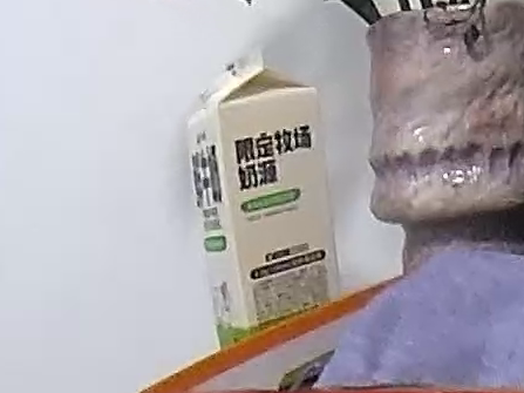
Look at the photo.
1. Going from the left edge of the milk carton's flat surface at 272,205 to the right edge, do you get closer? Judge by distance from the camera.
nope
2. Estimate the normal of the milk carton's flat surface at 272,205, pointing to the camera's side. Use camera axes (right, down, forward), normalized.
(0.33, -0.05, -0.94)
